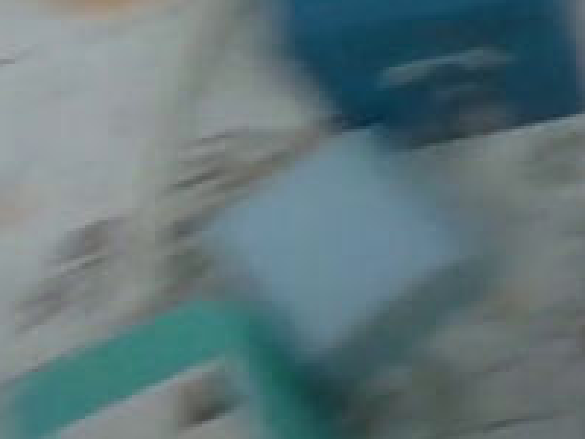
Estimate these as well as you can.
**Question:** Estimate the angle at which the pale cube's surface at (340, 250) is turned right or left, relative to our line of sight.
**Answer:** 22° left

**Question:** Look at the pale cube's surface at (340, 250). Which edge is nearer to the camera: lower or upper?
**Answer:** lower

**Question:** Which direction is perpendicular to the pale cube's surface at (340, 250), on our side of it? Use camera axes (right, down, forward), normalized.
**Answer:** (-0.38, -0.34, -0.86)

